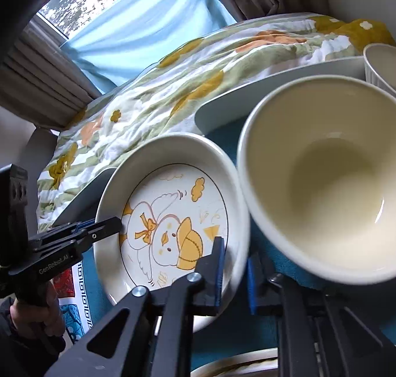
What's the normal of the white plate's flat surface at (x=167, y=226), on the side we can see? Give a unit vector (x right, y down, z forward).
(-0.50, -0.33, -0.80)
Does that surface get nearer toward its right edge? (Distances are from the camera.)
yep
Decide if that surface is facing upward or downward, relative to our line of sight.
upward
